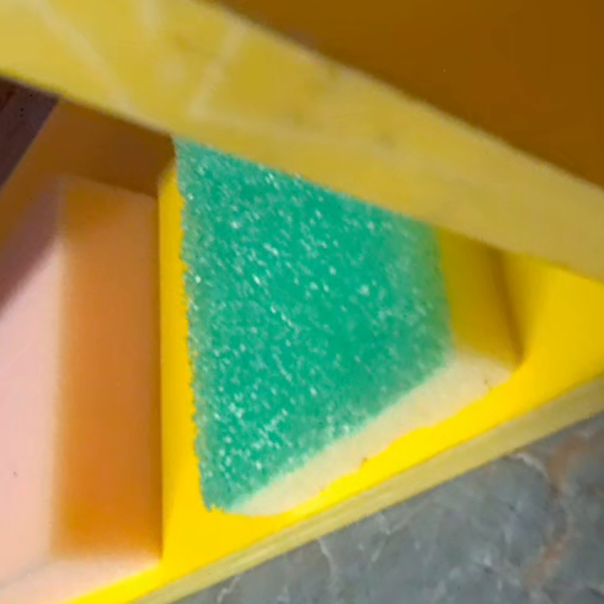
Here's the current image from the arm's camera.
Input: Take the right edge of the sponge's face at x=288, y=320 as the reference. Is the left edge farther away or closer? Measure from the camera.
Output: Farther away.
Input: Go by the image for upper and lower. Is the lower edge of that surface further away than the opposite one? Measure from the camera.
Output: No.
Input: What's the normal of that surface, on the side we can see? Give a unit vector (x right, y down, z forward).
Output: [-0.80, -0.15, -0.58]
